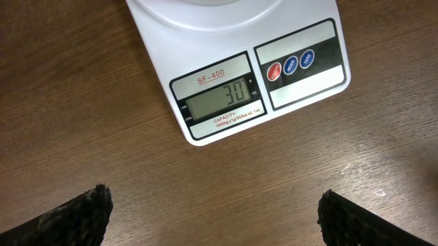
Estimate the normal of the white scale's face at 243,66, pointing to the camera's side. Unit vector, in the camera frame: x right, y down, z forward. (0.07, 0.26, -0.96)
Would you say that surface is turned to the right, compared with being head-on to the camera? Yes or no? yes
